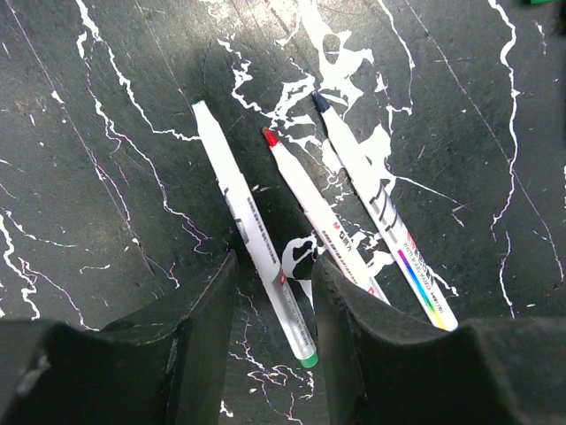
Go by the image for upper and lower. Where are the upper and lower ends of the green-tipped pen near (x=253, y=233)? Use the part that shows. (x=197, y=101) and (x=311, y=366)
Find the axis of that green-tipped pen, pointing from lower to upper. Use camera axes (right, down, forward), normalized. [-0.34, -0.87, -0.35]
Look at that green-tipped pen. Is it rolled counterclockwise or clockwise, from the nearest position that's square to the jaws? counterclockwise
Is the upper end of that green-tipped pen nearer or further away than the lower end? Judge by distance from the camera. nearer
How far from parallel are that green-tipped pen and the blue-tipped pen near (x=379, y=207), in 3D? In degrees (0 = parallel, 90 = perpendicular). 13°
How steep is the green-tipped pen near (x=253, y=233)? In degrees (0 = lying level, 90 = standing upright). 3°
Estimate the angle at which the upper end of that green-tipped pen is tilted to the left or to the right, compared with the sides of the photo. to the left by 23°
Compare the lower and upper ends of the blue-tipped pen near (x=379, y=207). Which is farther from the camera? the lower end
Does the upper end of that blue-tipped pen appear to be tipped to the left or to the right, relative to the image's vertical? to the left
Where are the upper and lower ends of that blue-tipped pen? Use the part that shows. (x=314, y=93) and (x=450, y=331)
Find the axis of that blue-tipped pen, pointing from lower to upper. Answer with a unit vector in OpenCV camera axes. [-0.54, -0.78, -0.32]
